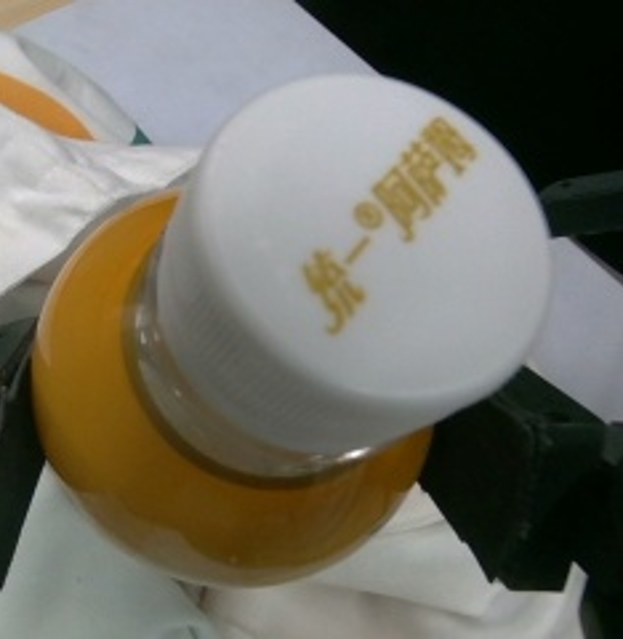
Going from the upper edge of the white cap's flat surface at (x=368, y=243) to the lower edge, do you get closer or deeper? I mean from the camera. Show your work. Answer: Normal (right, down, forward): x=0.36, y=-0.27, z=-0.89
Result: closer
